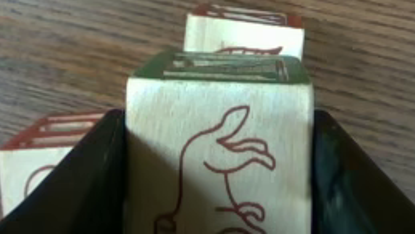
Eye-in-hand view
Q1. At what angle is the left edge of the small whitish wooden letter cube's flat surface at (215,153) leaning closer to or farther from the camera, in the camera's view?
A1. 6° farther from the camera

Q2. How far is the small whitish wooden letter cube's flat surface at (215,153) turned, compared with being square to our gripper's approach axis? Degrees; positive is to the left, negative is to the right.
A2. 6

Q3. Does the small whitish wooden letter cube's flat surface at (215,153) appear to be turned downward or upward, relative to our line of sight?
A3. Downward

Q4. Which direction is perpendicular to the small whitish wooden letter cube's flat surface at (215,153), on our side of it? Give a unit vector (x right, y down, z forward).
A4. x=-0.12, y=0.24, z=-0.96

